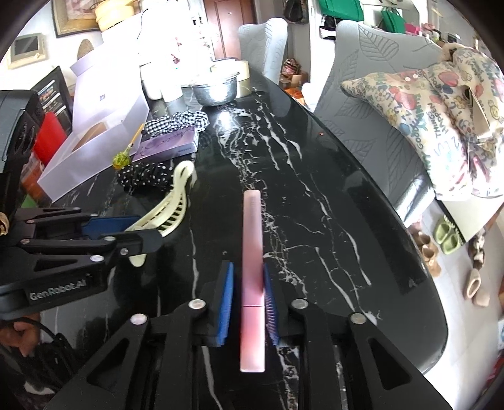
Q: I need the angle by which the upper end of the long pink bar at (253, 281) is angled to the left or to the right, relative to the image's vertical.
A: 0 degrees
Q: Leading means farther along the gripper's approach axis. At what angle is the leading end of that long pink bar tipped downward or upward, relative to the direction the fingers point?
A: up by 40 degrees
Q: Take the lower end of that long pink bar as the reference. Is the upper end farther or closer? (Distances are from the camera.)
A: farther
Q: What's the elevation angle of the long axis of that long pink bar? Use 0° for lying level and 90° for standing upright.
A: 1 degree
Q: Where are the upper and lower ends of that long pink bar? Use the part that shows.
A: (251, 190) and (253, 372)
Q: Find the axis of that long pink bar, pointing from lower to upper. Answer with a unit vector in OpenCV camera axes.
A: [-0.01, -0.78, 0.62]
